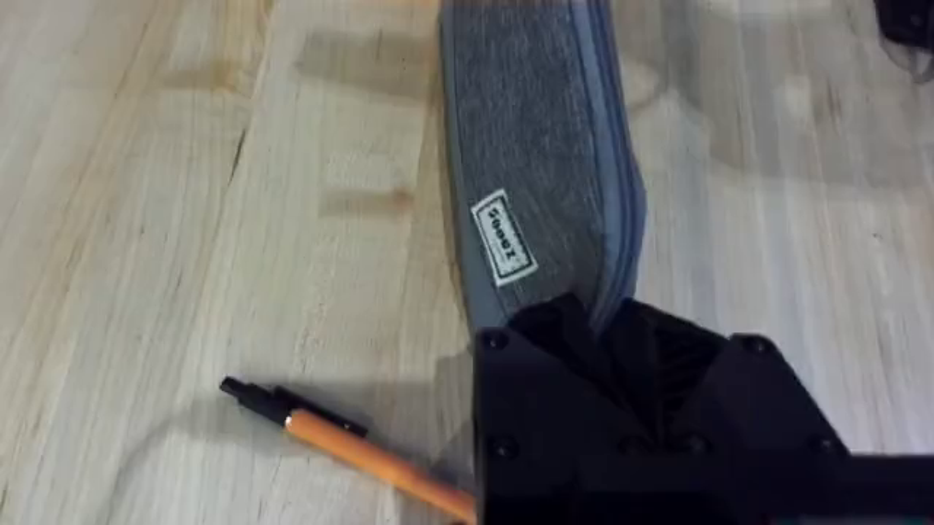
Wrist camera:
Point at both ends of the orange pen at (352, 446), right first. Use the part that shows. (477, 516) and (226, 376)
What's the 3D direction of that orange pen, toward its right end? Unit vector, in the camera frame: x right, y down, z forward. (0.88, 0.46, -0.06)
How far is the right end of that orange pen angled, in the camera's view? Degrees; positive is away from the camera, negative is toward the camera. -5
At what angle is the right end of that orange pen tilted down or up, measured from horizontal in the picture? Down by 29°.
